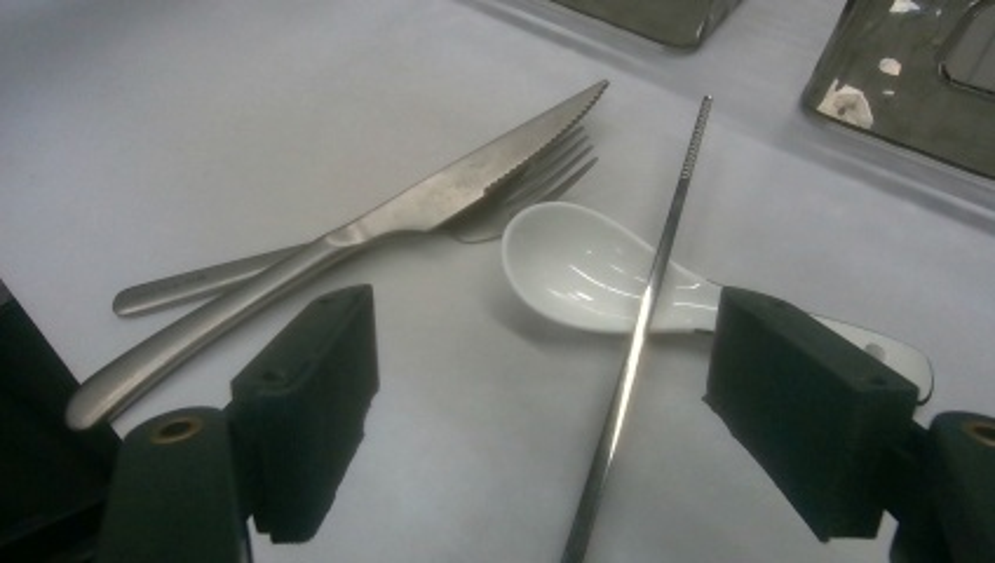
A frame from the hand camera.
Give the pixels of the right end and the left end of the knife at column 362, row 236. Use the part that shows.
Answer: column 613, row 96 and column 54, row 408
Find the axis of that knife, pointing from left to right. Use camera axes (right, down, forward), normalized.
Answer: (0.85, -0.51, 0.13)
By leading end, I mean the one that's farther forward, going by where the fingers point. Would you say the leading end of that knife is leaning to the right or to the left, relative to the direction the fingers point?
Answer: To the right
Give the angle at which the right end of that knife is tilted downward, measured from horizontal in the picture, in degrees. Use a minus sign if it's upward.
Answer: -29
